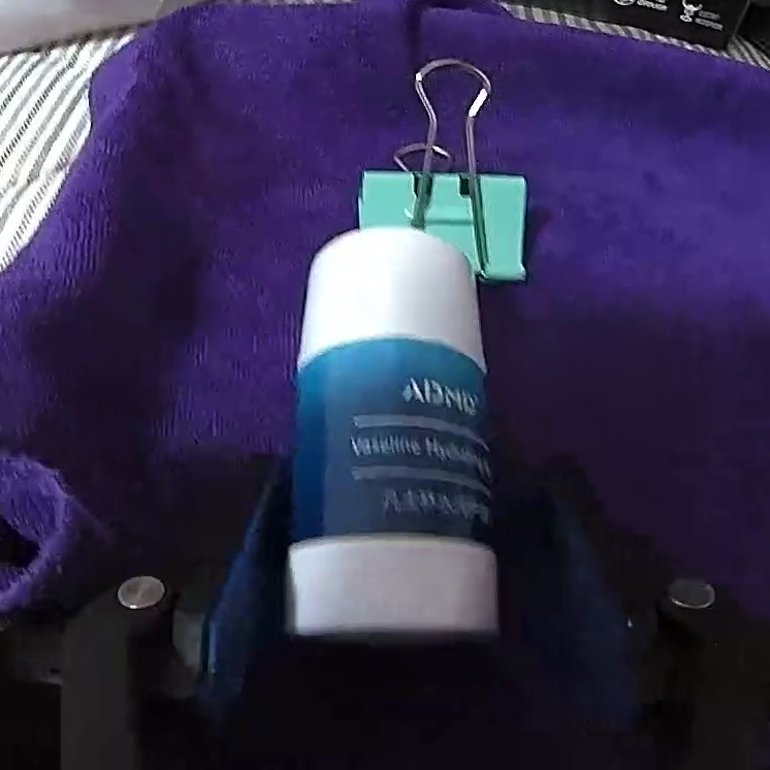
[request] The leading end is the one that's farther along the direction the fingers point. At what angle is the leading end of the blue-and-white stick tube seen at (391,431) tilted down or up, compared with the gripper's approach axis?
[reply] 41 degrees up
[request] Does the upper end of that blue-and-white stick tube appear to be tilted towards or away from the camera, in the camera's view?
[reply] away from the camera
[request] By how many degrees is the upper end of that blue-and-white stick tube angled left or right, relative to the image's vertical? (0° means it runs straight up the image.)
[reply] 1 degree right
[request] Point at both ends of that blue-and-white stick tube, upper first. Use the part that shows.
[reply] (395,215) and (388,646)
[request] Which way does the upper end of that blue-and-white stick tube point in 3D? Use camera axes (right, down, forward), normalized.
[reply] [0.02, -0.89, 0.45]
